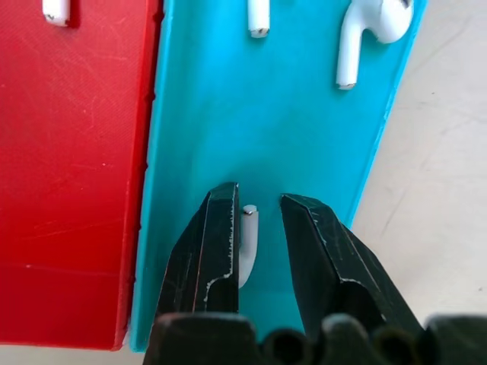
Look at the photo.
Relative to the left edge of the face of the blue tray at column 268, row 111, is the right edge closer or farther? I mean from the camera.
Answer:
Farther.
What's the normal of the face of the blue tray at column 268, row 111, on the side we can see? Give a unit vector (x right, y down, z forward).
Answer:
[0.09, 0.28, -0.96]
